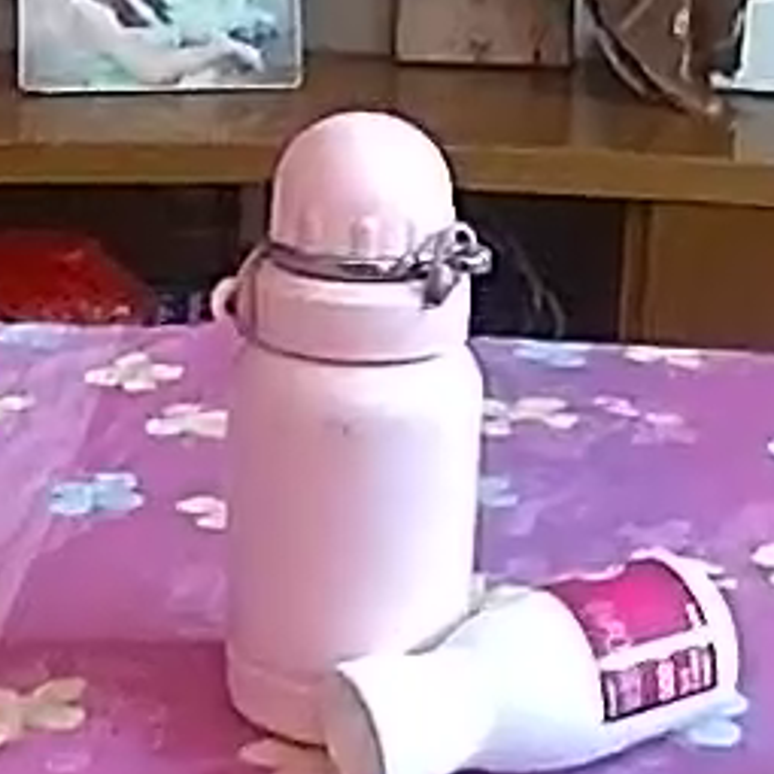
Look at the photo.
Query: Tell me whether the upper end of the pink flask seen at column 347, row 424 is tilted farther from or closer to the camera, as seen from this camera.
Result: closer
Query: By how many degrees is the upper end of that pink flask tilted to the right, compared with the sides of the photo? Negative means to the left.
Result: 2
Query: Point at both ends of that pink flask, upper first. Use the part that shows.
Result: column 355, row 109 and column 336, row 739
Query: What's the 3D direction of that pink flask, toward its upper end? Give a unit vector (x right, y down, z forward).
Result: x=0.04, y=-0.98, z=-0.22
